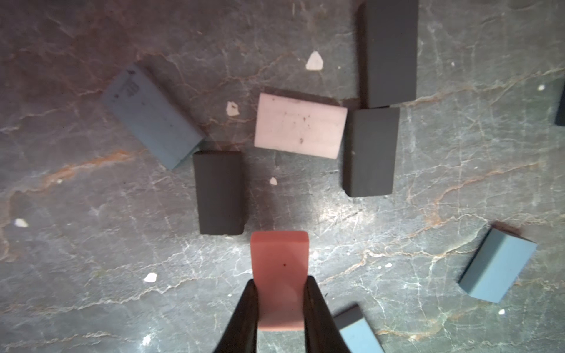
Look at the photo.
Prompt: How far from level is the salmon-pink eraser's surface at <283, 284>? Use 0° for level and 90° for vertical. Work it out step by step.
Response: Normal (right, down, forward): [0.01, 0.20, -0.98]
Up: [0.04, 0.27, -0.96]
Result: 5°

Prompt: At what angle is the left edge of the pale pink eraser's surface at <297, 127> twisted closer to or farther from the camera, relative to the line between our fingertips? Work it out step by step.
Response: Normal (right, down, forward): [0.03, 0.28, -0.96]
Line between the fingertips: [1.00, 0.00, 0.01]
Result: closer by 1°

